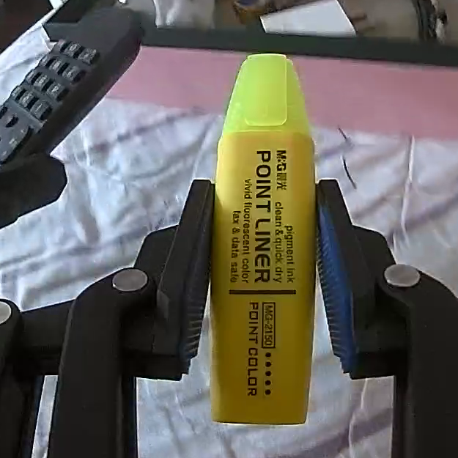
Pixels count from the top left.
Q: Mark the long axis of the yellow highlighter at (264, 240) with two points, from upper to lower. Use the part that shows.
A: (268, 54) and (259, 423)
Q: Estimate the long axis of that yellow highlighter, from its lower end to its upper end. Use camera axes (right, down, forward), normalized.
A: (0.05, -0.98, 0.21)
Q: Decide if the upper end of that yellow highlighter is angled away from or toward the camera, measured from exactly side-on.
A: Away from the camera
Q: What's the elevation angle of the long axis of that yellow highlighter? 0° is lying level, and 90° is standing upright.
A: 16°
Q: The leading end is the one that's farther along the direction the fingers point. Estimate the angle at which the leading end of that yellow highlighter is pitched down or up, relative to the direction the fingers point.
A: 44° up
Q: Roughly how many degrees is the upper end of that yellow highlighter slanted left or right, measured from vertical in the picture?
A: 1° right
